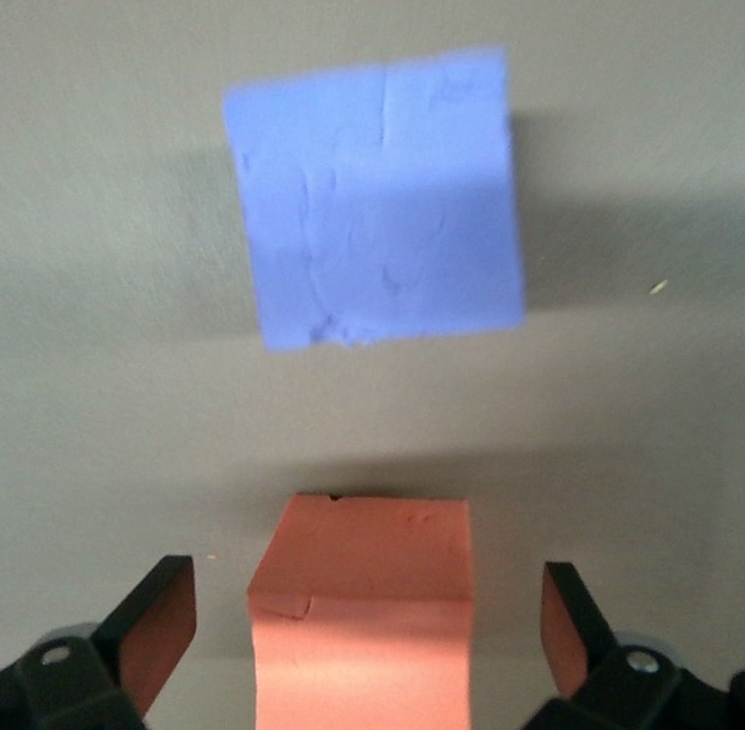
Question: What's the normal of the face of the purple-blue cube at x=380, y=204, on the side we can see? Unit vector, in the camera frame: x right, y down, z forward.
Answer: (-0.08, 0.26, -0.96)

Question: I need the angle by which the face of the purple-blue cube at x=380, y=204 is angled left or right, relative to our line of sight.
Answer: left by 4 degrees

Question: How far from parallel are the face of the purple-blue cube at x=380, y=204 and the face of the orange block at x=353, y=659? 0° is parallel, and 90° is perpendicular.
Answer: 5 degrees

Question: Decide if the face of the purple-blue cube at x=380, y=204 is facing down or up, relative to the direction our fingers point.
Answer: down

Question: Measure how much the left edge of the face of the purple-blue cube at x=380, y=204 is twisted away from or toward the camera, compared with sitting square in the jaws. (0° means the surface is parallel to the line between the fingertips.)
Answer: away from the camera by 2 degrees

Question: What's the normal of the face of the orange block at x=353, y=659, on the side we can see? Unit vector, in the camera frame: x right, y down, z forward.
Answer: (-0.12, 0.18, -0.98)

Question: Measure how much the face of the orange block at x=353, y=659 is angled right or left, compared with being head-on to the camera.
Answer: left by 10 degrees

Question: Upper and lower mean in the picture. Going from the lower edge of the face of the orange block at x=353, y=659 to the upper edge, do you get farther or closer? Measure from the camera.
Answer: closer

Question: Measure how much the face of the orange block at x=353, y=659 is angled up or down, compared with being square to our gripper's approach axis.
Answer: down by 6 degrees

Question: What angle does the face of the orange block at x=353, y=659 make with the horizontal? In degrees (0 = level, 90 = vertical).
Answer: 2 degrees

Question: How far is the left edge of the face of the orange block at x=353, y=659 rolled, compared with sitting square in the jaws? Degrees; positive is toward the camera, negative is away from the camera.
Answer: -3

